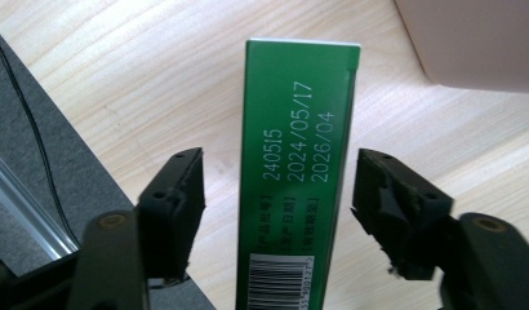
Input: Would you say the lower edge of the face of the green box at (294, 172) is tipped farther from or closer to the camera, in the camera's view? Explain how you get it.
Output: Normal (right, down, forward): x=0.03, y=0.27, z=-0.96
Result: Farther from the camera
